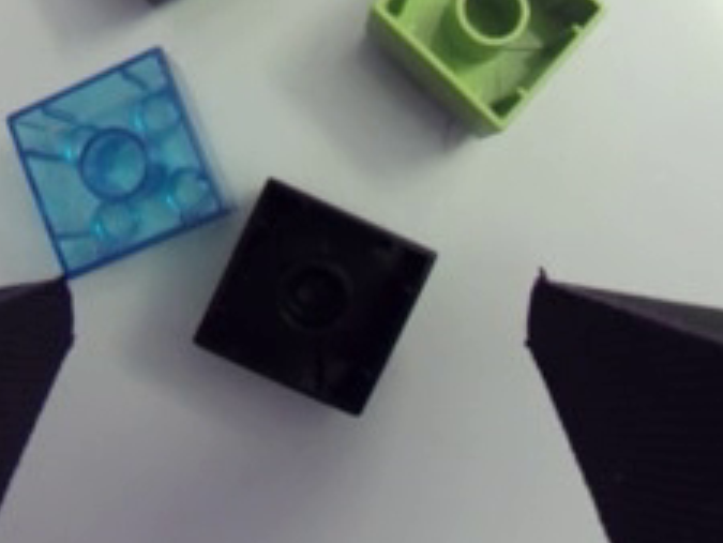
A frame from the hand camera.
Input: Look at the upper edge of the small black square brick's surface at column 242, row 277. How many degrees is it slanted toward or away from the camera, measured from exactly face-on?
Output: 0°.
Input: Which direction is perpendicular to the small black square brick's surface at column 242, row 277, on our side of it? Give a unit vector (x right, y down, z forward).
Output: x=0.10, y=-0.01, z=-0.99
